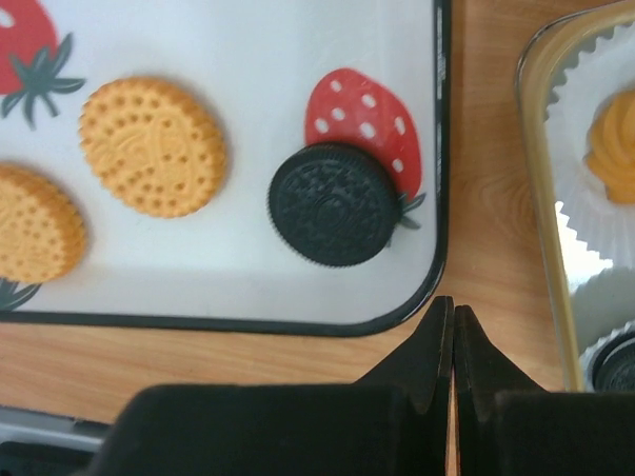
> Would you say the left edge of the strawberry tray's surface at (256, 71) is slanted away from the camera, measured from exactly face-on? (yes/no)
Yes.
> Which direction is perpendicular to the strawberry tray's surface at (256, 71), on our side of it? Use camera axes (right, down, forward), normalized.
[-0.32, 0.37, -0.87]
